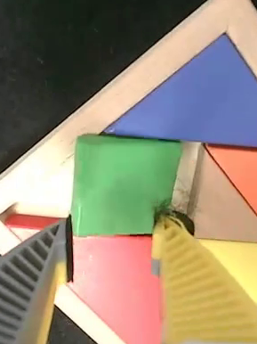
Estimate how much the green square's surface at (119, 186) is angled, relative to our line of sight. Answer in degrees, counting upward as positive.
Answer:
-17
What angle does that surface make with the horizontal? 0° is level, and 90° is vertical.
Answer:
19°
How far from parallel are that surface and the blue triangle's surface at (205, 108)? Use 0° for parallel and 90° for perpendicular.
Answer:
20°
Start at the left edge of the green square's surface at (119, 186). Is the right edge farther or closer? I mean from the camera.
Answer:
Farther
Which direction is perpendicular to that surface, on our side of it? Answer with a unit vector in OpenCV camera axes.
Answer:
(0.32, 0.25, -0.91)
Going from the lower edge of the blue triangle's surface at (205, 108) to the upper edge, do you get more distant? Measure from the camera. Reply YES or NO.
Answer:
NO
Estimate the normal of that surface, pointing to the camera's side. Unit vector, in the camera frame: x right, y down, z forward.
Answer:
(0.05, 0.46, -0.89)
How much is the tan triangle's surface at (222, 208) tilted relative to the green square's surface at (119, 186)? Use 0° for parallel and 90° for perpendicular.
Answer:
21°
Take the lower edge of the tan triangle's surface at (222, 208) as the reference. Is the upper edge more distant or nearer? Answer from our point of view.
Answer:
Nearer
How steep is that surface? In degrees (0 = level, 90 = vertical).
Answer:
3°
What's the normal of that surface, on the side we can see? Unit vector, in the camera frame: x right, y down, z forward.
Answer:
(0.02, 0.46, -0.89)
